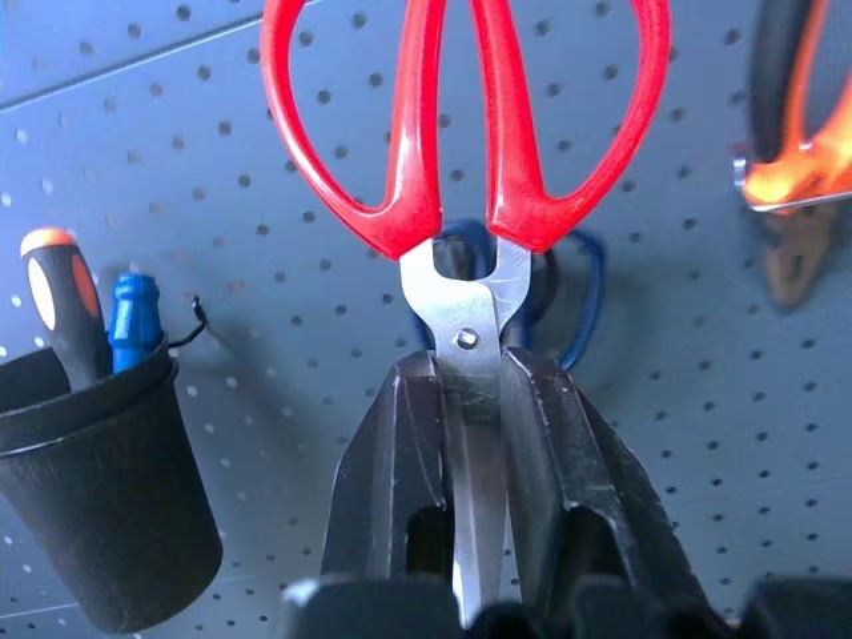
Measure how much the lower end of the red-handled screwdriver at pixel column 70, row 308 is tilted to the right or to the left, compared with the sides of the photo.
to the right by 20 deg
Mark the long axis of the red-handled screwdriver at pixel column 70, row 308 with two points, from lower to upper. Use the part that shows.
column 97, row 384 and column 41, row 228
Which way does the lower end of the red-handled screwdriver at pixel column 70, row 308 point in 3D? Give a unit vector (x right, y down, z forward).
x=0.26, y=0.96, z=0.13
